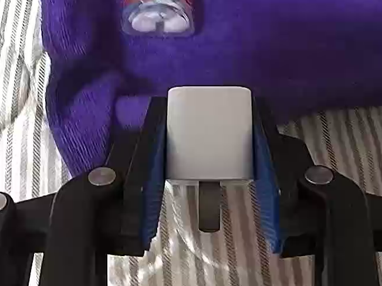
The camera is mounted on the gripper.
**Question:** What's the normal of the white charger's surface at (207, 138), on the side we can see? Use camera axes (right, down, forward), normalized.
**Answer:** x=0.05, y=-0.10, z=-0.99

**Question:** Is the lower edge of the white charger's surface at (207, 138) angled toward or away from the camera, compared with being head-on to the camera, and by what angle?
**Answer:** toward by 6 degrees

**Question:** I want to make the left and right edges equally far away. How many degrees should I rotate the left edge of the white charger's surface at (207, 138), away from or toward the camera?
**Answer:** turn it away from the camera by 5 degrees

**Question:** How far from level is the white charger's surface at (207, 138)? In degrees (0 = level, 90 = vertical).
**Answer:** 8 degrees

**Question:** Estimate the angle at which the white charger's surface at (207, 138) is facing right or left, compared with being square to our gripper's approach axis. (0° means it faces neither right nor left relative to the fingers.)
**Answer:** right by 6 degrees

